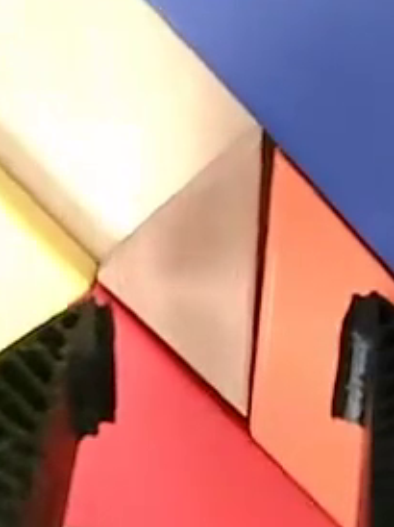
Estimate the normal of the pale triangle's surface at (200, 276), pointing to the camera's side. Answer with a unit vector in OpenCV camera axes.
x=-0.10, y=0.41, z=-0.91

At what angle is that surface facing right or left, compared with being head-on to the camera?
6° left.

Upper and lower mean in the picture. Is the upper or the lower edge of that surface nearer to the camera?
The upper edge.

